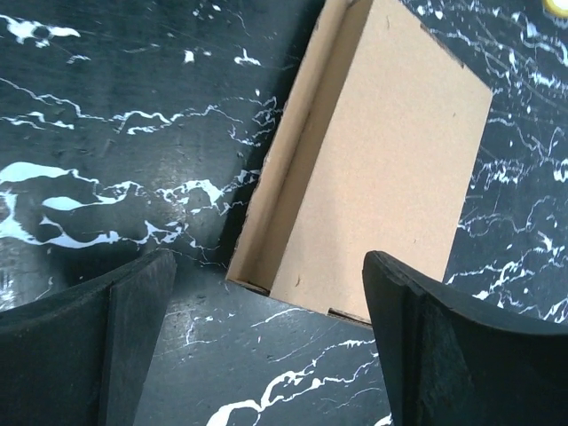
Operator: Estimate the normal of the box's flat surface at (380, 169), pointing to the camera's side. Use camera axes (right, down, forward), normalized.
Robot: [0.47, 0.02, -0.88]
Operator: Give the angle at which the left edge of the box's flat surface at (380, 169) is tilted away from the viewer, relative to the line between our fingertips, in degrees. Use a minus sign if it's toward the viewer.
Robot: -27
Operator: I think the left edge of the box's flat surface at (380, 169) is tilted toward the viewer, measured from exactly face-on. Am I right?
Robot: yes
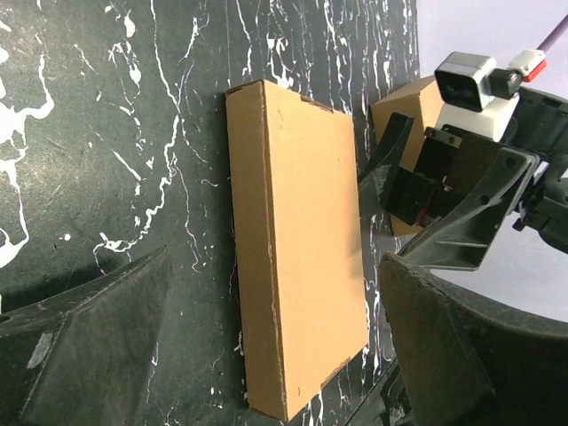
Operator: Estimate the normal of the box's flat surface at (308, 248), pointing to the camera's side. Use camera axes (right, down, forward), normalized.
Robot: [0.83, -0.05, -0.56]
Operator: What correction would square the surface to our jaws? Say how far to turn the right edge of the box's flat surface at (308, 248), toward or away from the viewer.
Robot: turn it toward the viewer by 55 deg
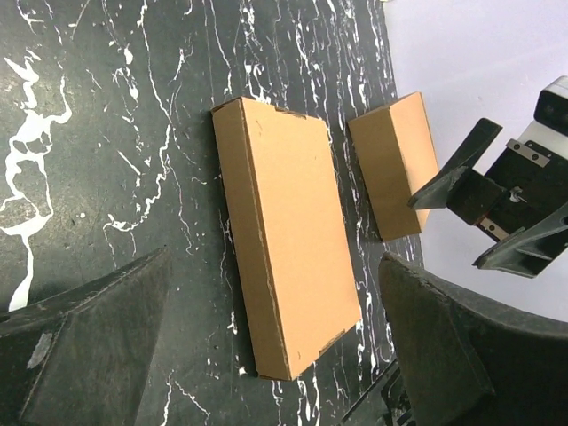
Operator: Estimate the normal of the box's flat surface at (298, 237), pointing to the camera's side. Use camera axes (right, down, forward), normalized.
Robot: [0.82, -0.16, -0.55]
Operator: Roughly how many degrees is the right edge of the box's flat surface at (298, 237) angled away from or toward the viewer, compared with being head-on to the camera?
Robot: away by 58 deg
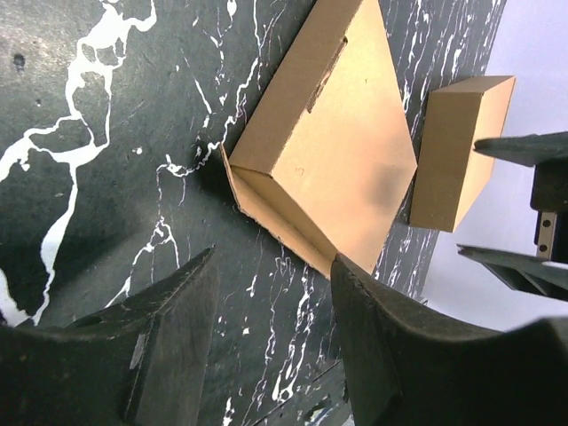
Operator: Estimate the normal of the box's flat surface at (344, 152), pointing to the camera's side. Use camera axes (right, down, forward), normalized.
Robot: [0.79, 0.26, -0.56]
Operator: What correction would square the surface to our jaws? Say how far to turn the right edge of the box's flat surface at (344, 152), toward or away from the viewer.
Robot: turn it toward the viewer by 51 deg
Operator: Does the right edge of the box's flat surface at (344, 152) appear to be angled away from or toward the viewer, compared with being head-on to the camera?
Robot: away
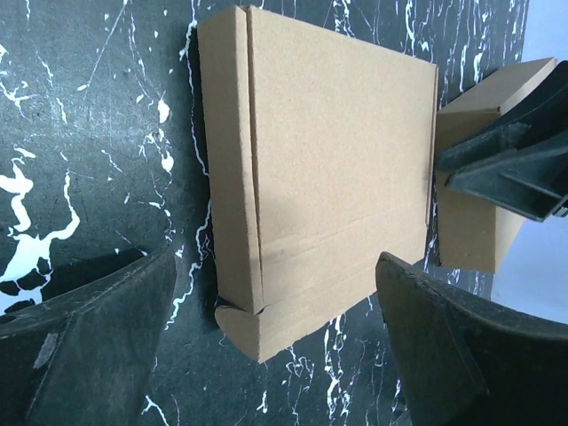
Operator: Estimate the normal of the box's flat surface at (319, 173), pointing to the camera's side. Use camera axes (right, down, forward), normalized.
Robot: [0.73, 0.13, -0.67]
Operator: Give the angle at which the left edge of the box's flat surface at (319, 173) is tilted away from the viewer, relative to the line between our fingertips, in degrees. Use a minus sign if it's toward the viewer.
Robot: -46
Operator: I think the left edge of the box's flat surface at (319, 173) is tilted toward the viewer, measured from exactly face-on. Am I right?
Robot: yes
